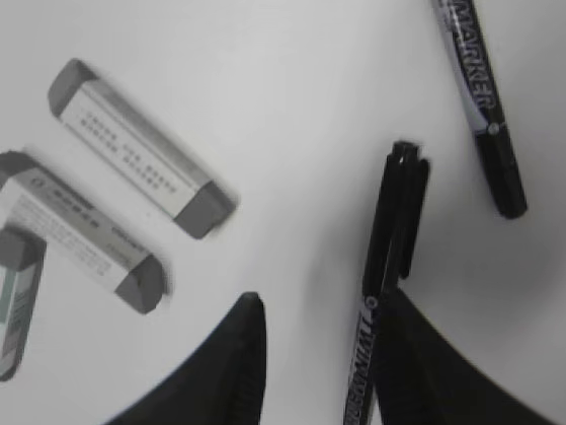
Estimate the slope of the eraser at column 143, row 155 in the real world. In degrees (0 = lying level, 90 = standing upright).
1 degree
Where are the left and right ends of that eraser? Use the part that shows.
column 54, row 75 and column 220, row 224
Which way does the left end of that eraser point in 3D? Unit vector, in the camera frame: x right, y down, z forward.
[-0.73, -0.68, -0.07]
